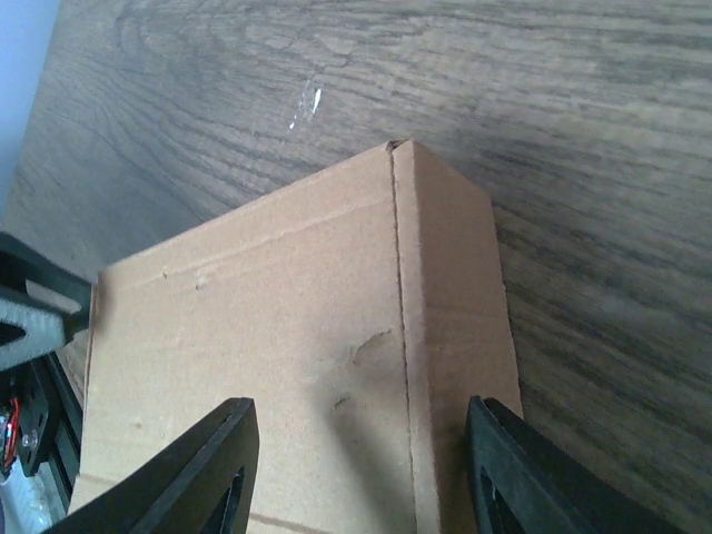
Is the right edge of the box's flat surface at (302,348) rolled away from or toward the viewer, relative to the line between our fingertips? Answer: Toward the viewer
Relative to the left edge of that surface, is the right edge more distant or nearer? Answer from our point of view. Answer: Nearer
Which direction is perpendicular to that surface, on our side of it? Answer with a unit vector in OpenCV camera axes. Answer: x=-0.64, y=-0.16, z=-0.75
